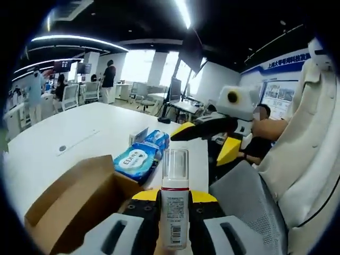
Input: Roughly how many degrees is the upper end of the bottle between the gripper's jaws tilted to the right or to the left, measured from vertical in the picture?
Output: To the right by 1°.
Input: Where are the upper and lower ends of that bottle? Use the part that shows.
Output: (175, 149) and (174, 249)
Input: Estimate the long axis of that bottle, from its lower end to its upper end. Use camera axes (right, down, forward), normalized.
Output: [0.03, -0.92, 0.39]
